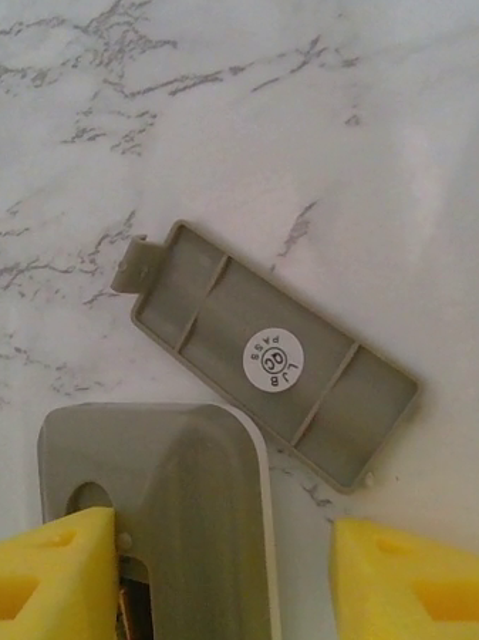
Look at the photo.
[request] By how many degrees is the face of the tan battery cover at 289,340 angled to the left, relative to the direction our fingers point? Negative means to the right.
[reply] 31
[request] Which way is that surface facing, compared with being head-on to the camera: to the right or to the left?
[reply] left
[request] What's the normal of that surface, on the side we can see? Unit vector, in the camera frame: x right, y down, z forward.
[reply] (-0.48, 0.03, -0.88)
